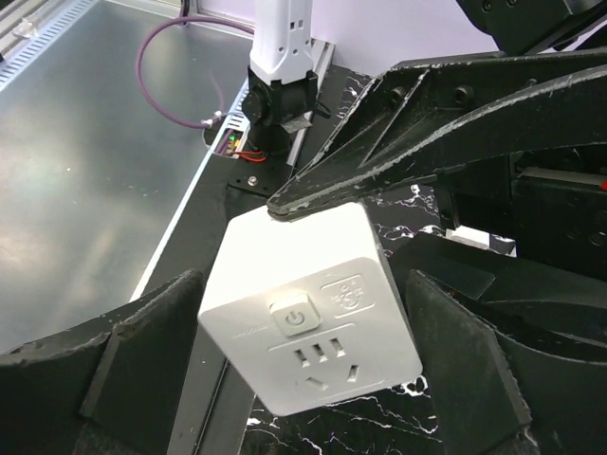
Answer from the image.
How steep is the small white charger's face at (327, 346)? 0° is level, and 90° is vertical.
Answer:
59°
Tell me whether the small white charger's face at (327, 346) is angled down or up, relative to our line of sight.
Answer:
down
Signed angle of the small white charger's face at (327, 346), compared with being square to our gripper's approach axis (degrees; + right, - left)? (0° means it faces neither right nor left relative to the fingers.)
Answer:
1
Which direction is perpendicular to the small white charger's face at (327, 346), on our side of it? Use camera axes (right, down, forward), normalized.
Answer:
(0.00, 0.46, -0.89)
